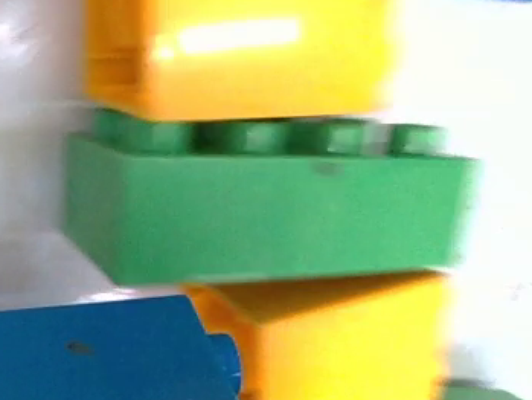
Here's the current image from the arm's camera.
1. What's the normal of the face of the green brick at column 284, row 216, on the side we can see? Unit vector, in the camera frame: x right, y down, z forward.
x=0.52, y=0.22, z=-0.82
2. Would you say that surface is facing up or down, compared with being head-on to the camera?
Down.
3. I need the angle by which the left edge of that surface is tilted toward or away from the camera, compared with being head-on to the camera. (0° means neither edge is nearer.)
Toward the camera by 34 degrees.
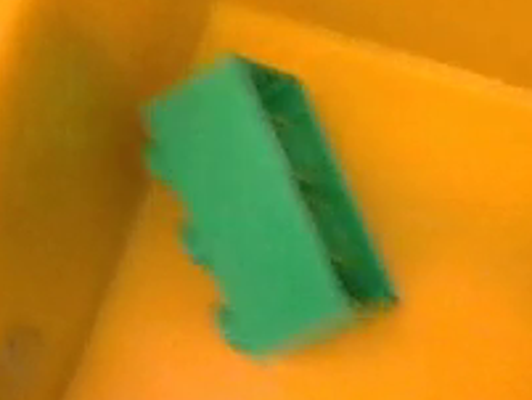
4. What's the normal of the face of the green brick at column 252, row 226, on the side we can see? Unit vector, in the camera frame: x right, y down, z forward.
x=-0.24, y=-0.22, z=-0.95
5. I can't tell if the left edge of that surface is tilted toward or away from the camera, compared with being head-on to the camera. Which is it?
Away from the camera.
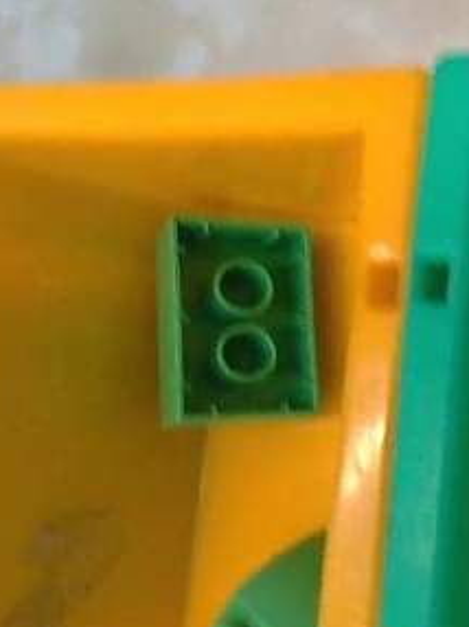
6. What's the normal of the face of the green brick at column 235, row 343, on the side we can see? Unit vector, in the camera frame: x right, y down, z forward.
x=0.24, y=-0.14, z=-0.96
